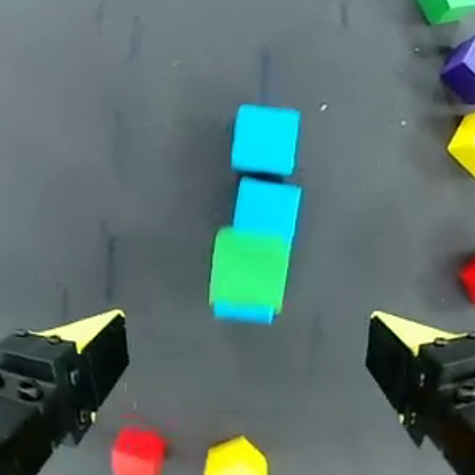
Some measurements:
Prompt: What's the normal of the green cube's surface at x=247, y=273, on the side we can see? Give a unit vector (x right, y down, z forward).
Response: (0.06, 0.05, -1.00)

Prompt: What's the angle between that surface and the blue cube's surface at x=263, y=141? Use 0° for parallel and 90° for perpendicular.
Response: 7 deg

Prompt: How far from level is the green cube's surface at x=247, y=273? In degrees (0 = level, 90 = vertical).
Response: 8 deg

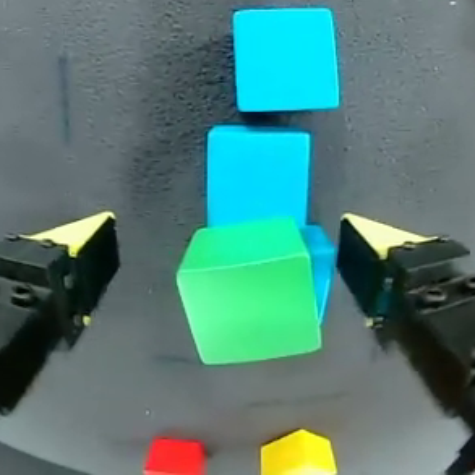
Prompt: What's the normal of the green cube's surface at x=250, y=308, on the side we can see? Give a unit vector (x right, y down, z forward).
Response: (0.00, 0.34, -0.94)

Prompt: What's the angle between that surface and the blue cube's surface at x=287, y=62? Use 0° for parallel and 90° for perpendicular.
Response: 1 deg

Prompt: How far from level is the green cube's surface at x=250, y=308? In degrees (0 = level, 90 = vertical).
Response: 2 deg

